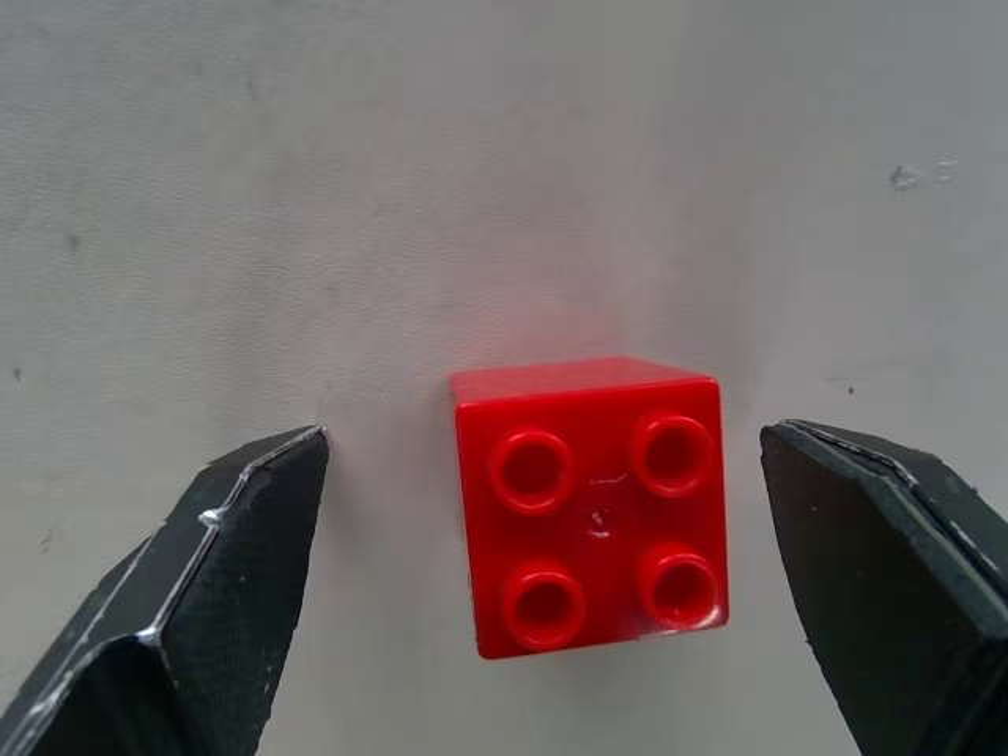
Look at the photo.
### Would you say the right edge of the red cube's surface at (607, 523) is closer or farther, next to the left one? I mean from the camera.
farther

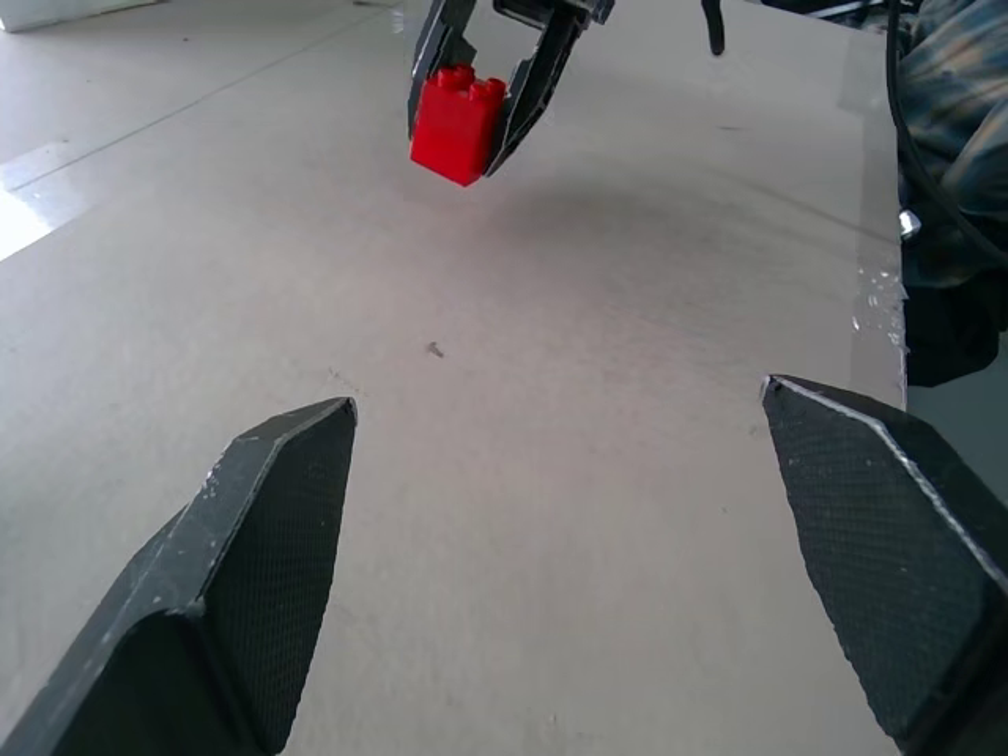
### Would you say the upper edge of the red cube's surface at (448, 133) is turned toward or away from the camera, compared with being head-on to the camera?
toward

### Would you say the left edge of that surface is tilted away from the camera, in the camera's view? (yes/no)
yes

